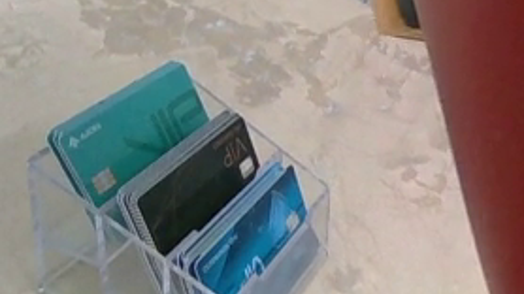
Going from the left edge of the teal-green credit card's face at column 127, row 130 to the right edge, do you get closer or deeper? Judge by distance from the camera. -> deeper
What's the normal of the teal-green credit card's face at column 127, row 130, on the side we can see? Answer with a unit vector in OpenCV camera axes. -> (0.80, -0.15, -0.58)
